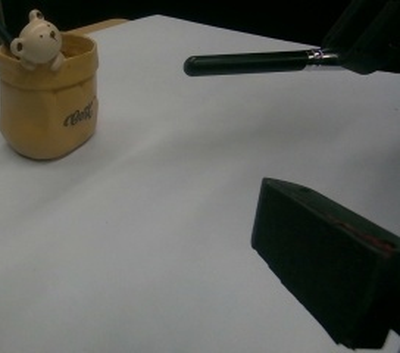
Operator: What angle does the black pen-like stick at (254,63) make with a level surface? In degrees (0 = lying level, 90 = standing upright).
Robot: 1°
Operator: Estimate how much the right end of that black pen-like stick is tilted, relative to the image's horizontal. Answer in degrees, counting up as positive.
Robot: 4
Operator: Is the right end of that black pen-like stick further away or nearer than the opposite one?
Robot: further away
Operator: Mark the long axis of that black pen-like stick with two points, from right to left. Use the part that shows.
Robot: (339,57) and (184,68)
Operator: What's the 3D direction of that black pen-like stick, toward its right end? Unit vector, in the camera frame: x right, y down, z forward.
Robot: (0.91, -0.10, 0.41)
